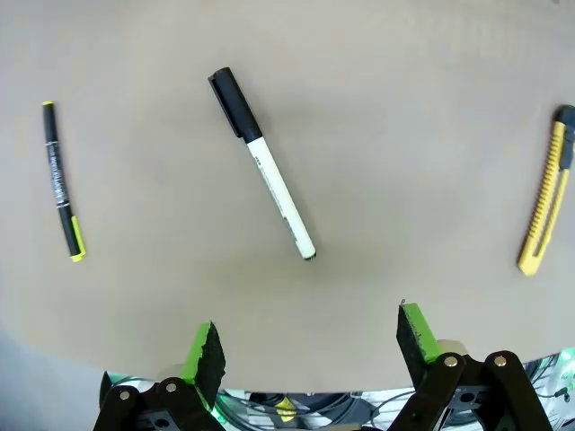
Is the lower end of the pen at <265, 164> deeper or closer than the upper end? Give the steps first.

Ends: lower <312, 257>; upper <217, 71>
Axis, upper to lower (right, down, forward): [0.44, 0.85, 0.29]
Result: Deeper

